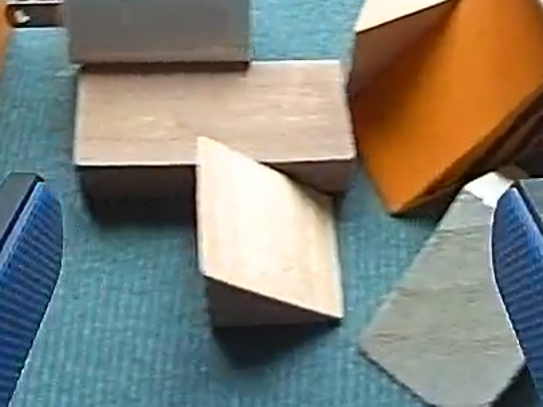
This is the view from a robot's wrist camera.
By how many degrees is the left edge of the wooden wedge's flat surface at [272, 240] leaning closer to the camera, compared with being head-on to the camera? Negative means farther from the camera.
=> 50
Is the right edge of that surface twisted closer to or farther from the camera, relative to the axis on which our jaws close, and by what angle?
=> Farther from the camera by 46°
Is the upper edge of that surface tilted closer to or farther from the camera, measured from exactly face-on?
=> Farther from the camera
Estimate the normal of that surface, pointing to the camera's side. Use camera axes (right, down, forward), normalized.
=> (0.73, -0.35, -0.59)
